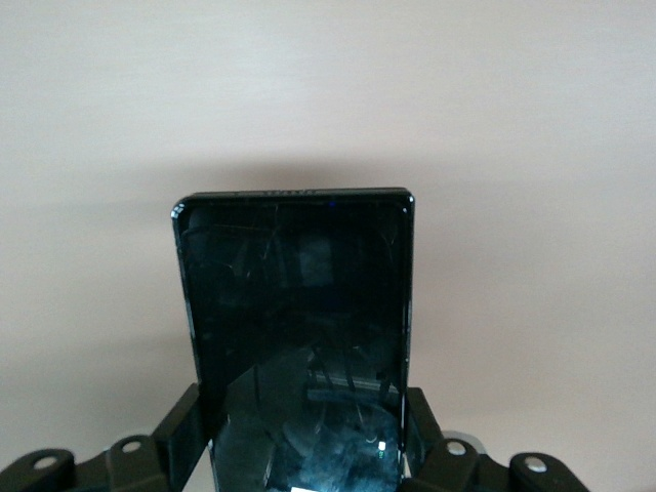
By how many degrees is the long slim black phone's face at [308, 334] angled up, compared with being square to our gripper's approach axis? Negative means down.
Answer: -10
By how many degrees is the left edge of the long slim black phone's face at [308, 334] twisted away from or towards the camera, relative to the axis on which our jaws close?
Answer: 3 degrees away
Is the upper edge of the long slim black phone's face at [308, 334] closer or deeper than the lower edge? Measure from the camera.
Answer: Closer
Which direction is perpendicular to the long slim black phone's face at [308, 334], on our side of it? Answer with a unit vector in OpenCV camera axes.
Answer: [-0.06, 0.25, -0.97]
